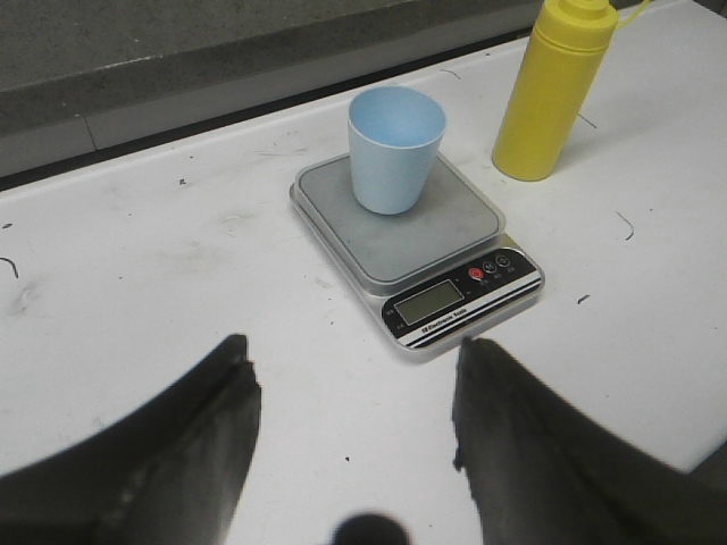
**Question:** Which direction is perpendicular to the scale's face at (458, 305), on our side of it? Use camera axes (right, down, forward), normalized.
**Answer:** (0.17, -0.48, -0.86)

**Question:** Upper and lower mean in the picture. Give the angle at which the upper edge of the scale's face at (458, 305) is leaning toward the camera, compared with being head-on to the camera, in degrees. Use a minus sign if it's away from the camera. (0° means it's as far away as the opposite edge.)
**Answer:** -27

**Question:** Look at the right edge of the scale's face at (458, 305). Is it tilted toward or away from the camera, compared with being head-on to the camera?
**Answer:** Away from the camera

